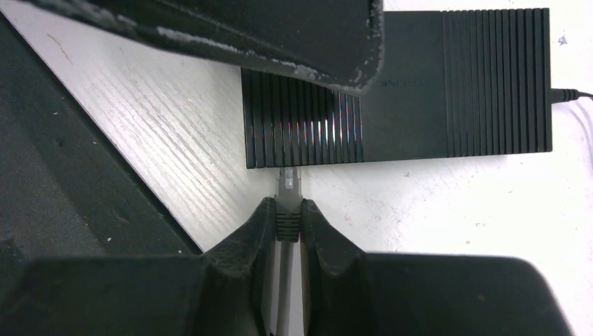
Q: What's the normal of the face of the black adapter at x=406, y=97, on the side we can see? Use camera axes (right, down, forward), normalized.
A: [0.05, 0.05, -1.00]
